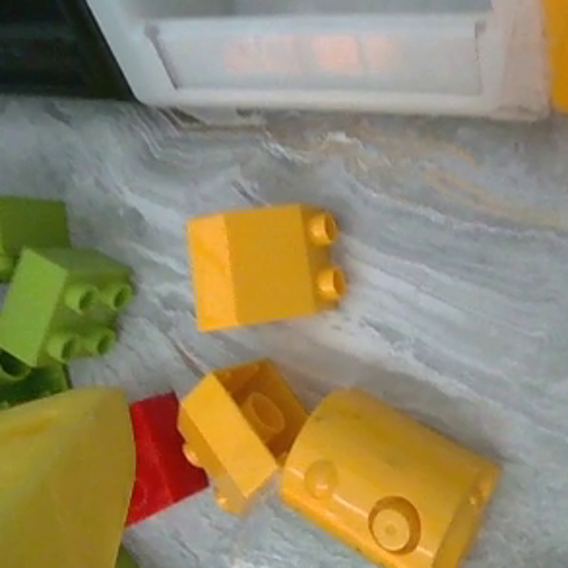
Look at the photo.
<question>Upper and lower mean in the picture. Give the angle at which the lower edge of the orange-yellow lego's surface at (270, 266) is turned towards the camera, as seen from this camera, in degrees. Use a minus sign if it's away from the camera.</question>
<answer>5</answer>
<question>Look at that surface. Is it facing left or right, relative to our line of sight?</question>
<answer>right</answer>
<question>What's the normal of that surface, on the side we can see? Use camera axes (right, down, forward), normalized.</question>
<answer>(0.30, -0.06, -0.95)</answer>
